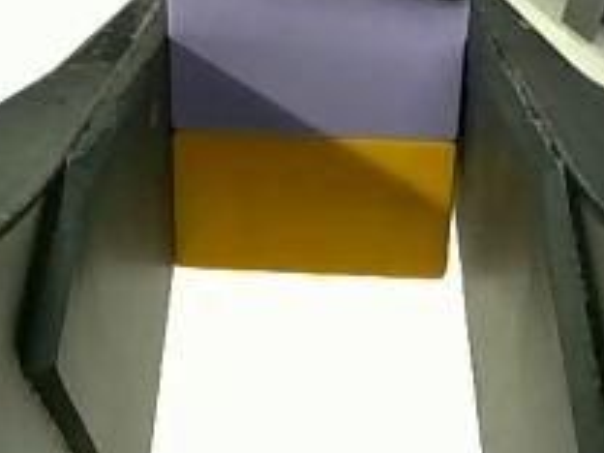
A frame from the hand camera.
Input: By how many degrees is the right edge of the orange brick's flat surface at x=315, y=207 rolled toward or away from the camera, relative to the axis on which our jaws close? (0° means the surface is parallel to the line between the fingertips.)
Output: 0 degrees
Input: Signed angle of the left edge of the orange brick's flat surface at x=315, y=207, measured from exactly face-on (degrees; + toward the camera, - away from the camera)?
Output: -1
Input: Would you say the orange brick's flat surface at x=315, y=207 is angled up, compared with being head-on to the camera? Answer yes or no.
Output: no
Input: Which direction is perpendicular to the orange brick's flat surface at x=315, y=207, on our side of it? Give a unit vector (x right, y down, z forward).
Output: x=-0.03, y=0.63, z=-0.77
